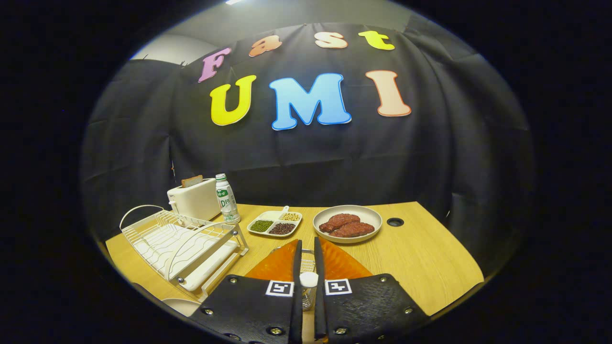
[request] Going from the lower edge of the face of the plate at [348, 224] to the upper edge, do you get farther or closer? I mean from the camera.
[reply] Farther.
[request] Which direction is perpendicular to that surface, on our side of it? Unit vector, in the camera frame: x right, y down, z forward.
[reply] (-0.09, -0.98, -0.20)
